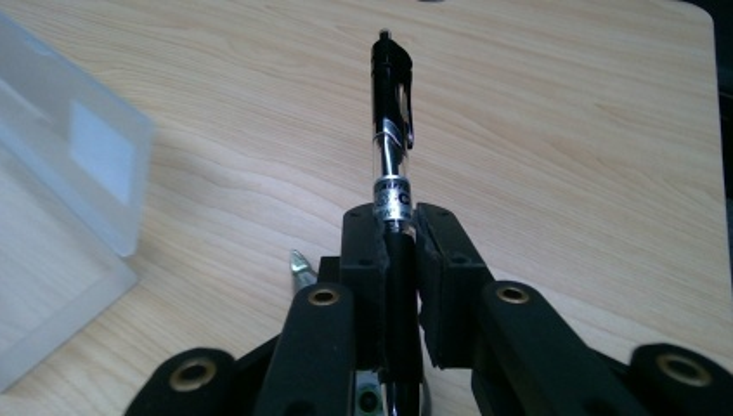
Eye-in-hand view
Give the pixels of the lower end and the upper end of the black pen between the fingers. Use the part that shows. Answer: x=405, y=415 and x=386, y=30
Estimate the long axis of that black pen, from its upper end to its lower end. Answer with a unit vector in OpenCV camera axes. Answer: (0.02, 0.92, -0.40)
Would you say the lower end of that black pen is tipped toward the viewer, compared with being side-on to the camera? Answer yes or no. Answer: yes
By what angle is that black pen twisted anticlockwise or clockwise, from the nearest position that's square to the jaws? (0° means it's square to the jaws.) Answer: anticlockwise by 1°
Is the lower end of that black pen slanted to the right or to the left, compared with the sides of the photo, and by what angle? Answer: right by 3°
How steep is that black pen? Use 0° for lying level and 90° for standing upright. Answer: 11°
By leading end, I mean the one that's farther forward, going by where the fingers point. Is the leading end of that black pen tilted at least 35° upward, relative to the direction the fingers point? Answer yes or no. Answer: yes
